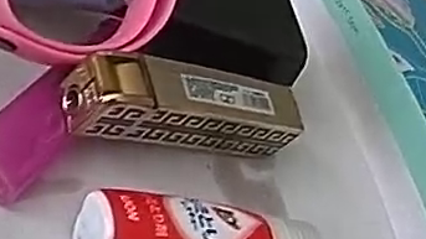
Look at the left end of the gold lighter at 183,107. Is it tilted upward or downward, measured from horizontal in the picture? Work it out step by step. Ends: left 63,89; right 302,129
Result: up
